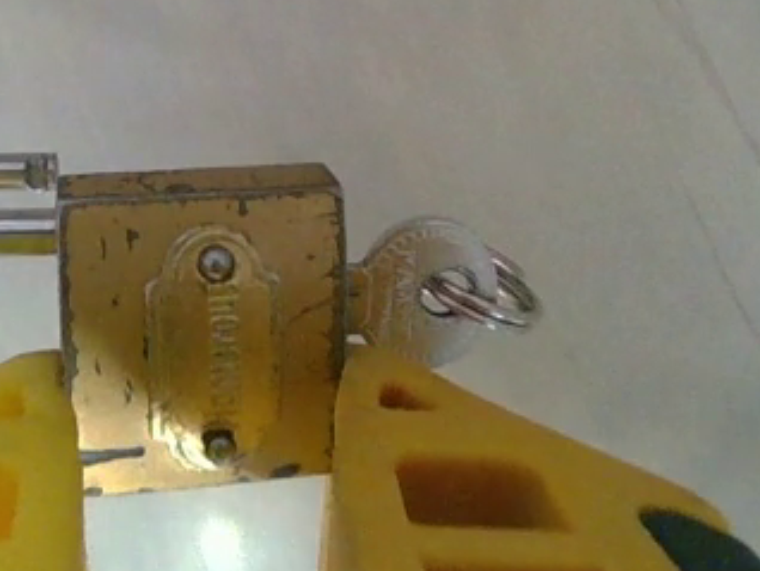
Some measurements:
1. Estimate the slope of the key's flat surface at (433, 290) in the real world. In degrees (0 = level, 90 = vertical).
17°.
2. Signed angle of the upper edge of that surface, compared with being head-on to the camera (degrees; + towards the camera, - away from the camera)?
12
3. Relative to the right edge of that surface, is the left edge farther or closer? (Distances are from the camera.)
Closer.
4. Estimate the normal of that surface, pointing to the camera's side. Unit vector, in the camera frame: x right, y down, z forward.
x=0.14, y=0.20, z=-0.97
